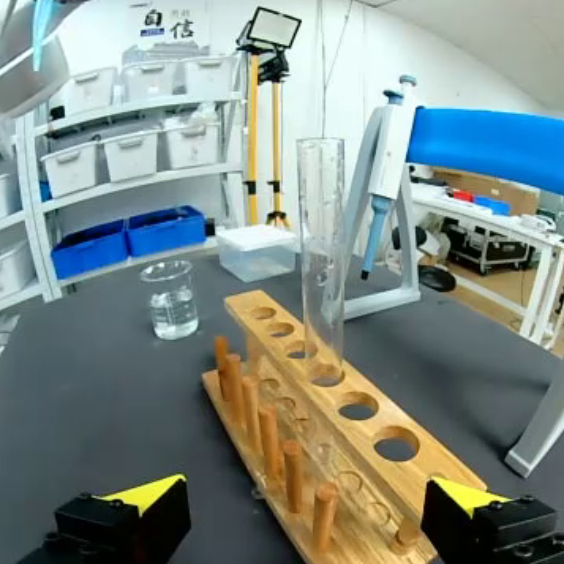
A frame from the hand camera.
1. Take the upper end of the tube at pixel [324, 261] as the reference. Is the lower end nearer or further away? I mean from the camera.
Further away
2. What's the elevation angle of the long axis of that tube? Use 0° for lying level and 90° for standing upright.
89°
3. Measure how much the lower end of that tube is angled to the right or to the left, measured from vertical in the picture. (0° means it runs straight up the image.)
0°
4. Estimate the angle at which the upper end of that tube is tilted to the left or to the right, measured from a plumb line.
Left by 1°
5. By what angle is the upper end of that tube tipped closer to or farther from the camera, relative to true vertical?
Closer by 1°
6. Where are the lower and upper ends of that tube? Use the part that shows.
[323, 386] and [322, 138]
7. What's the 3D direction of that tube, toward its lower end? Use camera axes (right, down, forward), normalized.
[0.06, 0.92, 0.38]
